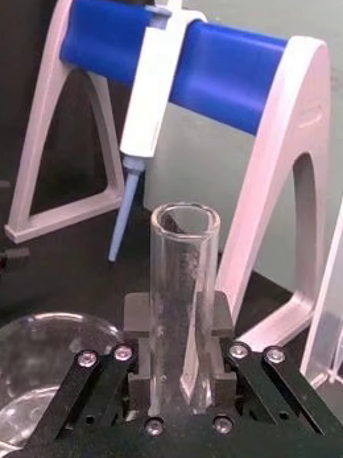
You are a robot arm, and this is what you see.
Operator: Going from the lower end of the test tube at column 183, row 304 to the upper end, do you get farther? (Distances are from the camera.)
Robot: No
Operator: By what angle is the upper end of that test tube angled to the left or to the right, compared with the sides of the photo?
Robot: Right by 3°
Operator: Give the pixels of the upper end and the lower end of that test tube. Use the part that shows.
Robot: column 188, row 203 and column 177, row 417
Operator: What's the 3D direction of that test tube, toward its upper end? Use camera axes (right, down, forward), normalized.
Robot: [0.04, -0.91, -0.42]
